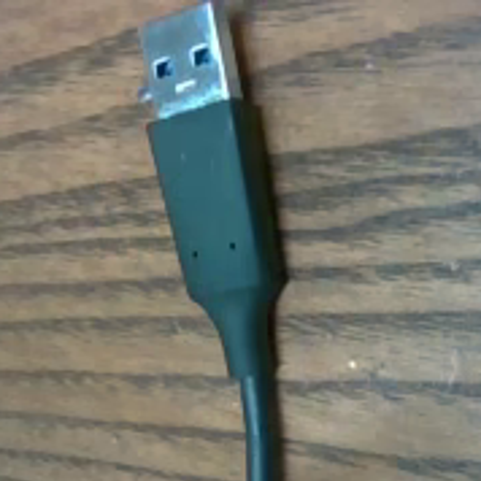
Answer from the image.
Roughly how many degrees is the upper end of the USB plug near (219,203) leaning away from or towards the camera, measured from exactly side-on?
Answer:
3° away.
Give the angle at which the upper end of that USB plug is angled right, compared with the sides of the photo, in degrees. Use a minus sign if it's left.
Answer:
-12
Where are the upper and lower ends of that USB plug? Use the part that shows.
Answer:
(178,8) and (256,376)
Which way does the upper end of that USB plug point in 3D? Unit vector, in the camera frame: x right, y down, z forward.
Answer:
(-0.21, -0.98, 0.02)
